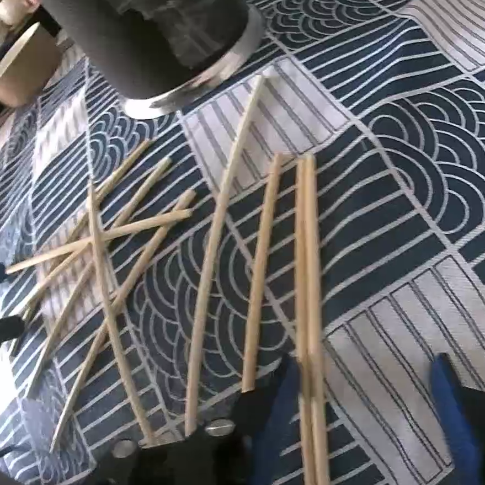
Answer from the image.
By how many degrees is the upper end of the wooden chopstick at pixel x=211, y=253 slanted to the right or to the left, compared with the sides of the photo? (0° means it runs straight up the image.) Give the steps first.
Ends: upper x=262, y=75; lower x=190, y=436
Result: Right by 11 degrees.
